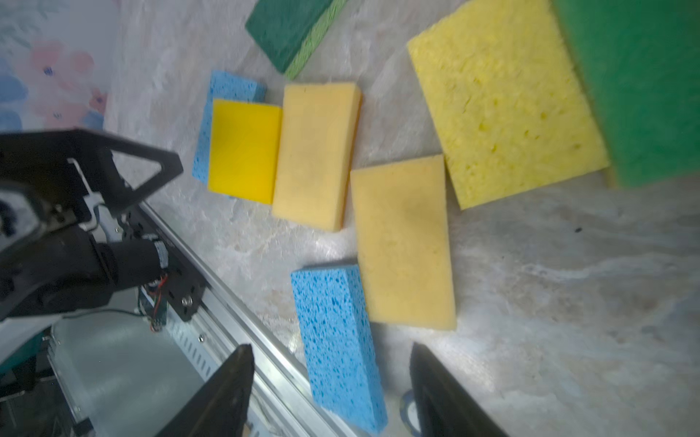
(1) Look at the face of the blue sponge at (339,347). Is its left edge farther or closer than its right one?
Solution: Farther
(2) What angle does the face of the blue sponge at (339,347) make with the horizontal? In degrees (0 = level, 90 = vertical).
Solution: 17 degrees
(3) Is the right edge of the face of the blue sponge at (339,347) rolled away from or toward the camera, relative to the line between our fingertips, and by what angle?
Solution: 44 degrees toward
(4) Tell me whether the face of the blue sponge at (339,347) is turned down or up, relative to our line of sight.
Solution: Down
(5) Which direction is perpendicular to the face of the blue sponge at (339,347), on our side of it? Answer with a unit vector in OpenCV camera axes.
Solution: x=-0.64, y=0.11, z=-0.76
